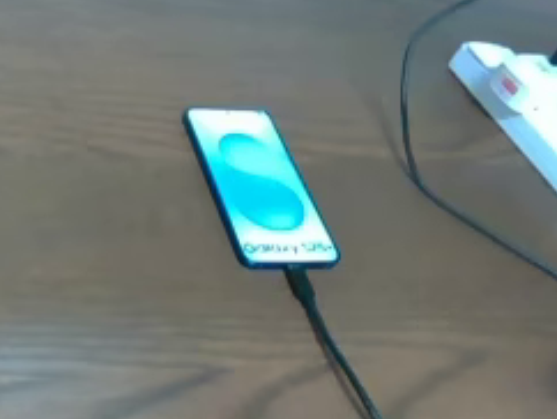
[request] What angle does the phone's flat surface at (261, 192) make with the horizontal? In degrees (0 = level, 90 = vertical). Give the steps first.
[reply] Normal (right, down, forward): [0.40, -0.65, -0.64]
Up: [0.41, -0.66, -0.63]
Result: 1°.
